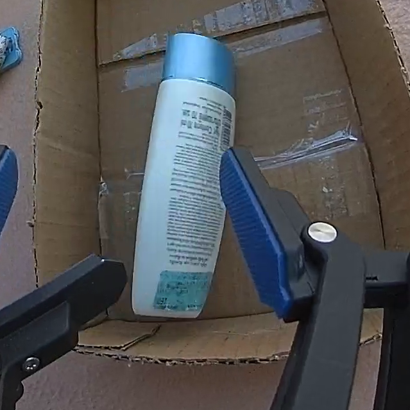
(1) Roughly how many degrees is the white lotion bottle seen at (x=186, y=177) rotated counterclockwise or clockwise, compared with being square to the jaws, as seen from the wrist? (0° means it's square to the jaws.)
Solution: 10 degrees clockwise
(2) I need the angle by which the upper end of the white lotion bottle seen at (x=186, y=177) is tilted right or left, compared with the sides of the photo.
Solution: 6 degrees right
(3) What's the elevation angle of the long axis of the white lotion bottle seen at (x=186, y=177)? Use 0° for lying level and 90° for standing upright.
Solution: 2 degrees
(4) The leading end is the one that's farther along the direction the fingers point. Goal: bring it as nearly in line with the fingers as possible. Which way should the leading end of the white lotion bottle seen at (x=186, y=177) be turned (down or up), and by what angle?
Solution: turn it 52 degrees down
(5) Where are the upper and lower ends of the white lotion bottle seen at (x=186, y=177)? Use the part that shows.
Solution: (x=197, y=34) and (x=167, y=318)
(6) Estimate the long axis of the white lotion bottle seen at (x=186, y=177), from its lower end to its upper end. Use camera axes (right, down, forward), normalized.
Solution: [0.09, -1.00, 0.04]
